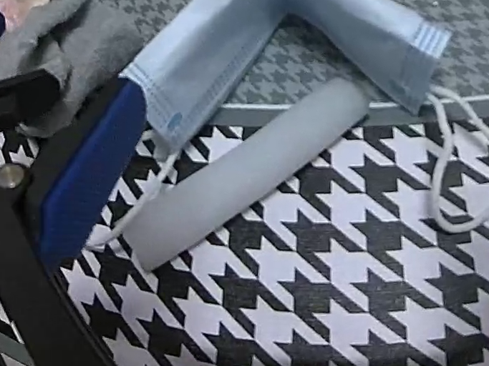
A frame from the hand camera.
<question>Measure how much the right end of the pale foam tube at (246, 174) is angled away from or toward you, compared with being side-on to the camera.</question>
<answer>4° away</answer>
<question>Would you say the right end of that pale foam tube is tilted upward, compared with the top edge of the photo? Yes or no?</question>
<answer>yes</answer>
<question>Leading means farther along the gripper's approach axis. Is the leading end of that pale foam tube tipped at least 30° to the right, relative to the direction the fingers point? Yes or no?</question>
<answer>yes</answer>
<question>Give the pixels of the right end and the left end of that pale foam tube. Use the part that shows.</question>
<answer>(360, 87) and (128, 251)</answer>
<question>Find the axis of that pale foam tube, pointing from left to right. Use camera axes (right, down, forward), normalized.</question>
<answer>x=0.80, y=-0.60, z=0.05</answer>
